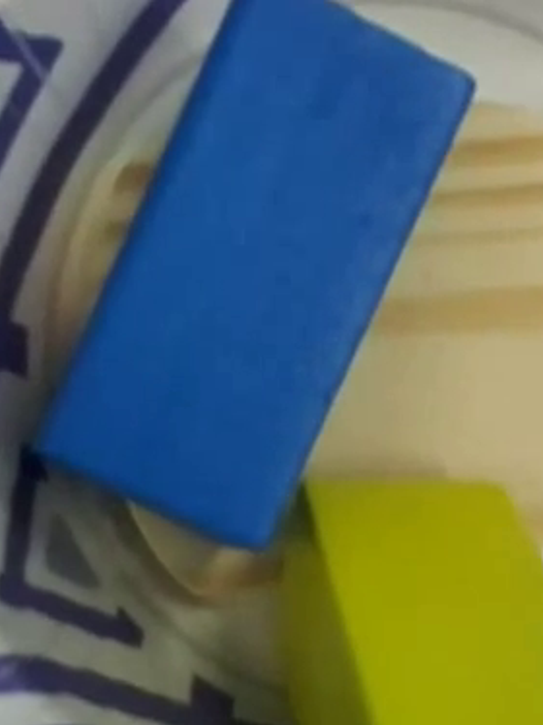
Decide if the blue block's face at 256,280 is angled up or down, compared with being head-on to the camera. Up
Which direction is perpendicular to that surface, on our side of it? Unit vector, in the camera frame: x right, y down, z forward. [0.12, -0.14, -0.98]
